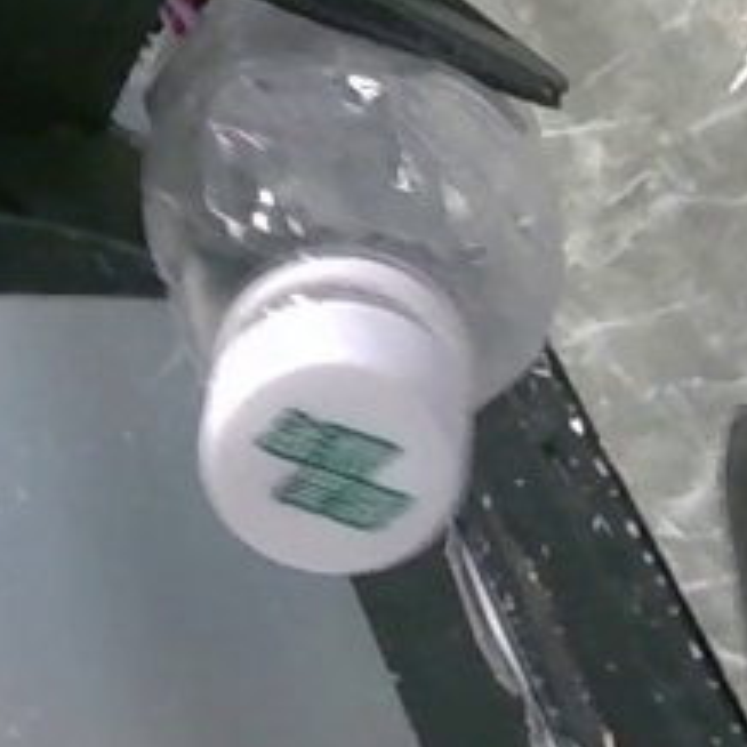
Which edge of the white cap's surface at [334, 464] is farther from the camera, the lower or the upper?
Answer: the lower edge
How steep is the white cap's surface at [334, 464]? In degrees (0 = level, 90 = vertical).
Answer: 57 deg
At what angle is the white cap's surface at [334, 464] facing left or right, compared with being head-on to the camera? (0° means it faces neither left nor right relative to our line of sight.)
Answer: 2 deg right
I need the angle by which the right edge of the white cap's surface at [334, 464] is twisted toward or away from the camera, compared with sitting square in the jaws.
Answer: 5 deg away from the camera
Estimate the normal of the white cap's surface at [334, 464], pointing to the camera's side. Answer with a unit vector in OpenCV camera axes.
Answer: [0.06, 0.49, -0.87]
